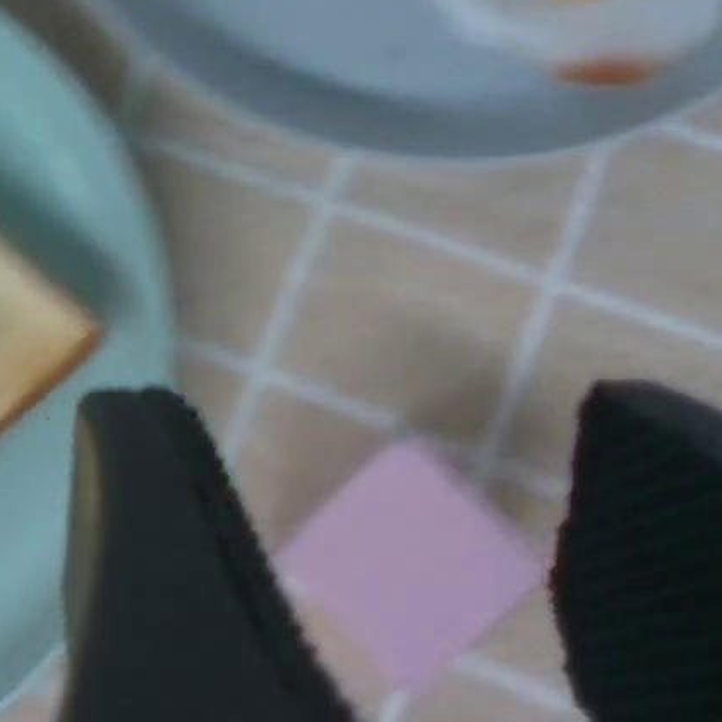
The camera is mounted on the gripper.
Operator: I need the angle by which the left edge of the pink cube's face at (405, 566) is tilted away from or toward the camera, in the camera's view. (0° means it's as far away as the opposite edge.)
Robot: 6° toward the camera
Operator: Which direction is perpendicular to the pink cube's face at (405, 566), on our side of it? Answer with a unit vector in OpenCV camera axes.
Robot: [0.09, -0.07, -0.99]
